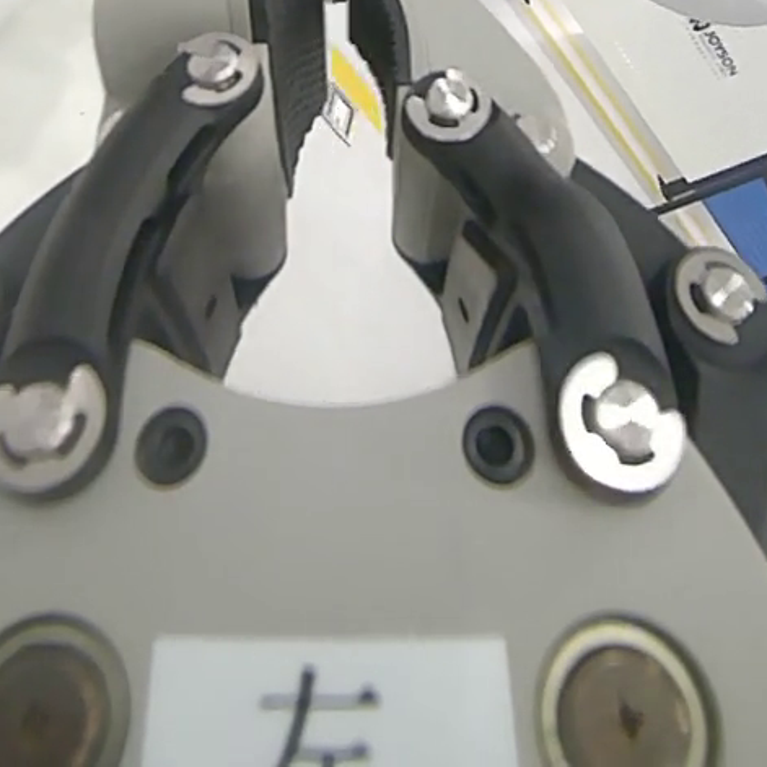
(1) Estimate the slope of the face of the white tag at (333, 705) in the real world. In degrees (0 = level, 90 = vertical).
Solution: 56°
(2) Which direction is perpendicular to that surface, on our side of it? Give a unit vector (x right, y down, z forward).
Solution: (0.04, -0.15, -0.99)
